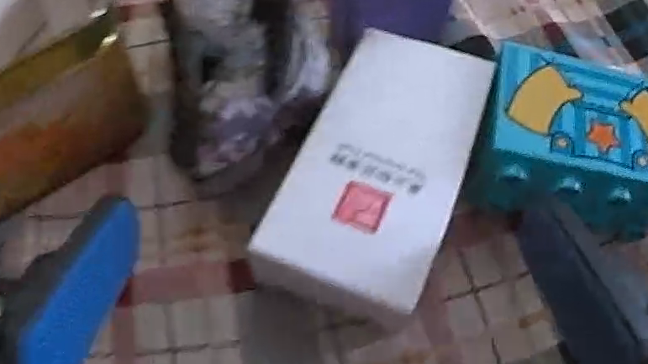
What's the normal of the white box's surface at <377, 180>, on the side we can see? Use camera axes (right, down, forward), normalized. x=-0.01, y=-0.44, z=-0.90
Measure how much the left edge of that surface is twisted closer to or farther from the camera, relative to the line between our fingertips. Farther by 1°
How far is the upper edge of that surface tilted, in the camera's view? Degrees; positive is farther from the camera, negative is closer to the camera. 26
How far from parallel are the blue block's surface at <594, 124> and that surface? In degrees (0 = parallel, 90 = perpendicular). 1°
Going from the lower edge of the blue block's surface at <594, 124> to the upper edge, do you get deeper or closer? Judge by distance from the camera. Deeper
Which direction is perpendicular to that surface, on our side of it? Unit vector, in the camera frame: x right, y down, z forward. x=0.02, y=-0.43, z=-0.90
